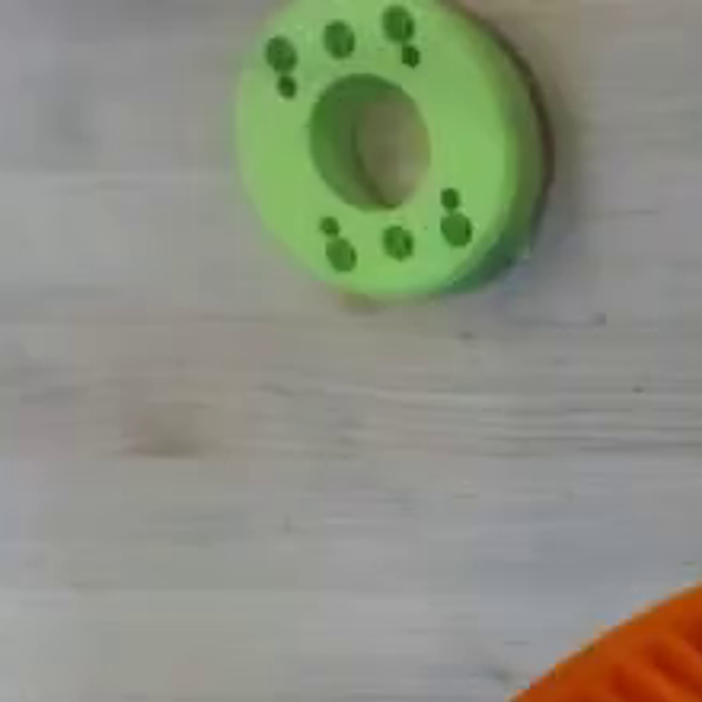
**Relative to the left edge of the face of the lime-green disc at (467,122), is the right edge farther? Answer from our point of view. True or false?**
false

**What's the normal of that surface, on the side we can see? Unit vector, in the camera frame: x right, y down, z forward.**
(-0.58, 0.08, -0.81)

